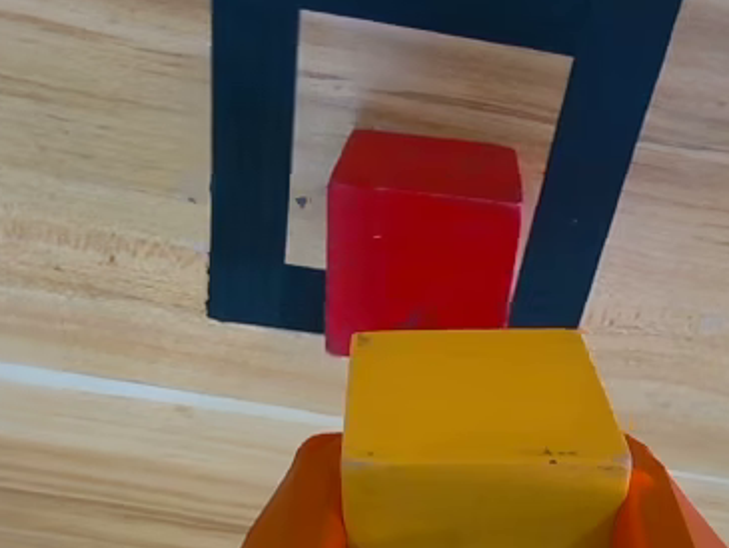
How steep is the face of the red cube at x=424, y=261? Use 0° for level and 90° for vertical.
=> 1°
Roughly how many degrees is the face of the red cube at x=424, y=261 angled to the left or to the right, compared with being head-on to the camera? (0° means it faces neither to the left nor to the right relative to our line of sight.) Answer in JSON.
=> {"direction": "left", "degrees": 3}
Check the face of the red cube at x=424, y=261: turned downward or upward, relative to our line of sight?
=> Down
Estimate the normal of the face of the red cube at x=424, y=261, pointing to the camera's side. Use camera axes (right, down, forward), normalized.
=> x=-0.12, y=0.42, z=-0.90
